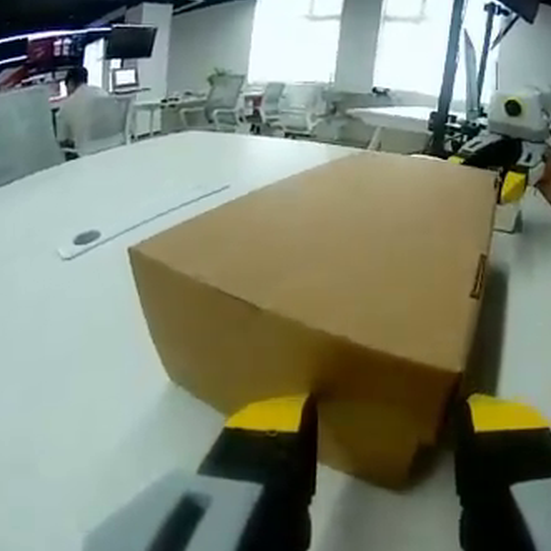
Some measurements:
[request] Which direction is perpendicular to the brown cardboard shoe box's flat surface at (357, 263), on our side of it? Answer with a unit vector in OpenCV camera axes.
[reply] x=-0.03, y=-0.85, z=-0.52
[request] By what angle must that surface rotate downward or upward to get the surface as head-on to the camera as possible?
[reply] Turn it down by 61 deg
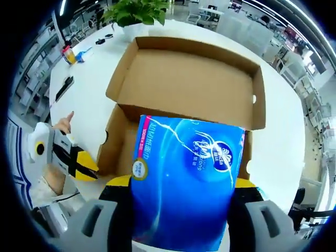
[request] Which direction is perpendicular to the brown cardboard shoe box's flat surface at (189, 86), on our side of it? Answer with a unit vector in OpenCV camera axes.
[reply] x=-0.07, y=-0.09, z=-0.99
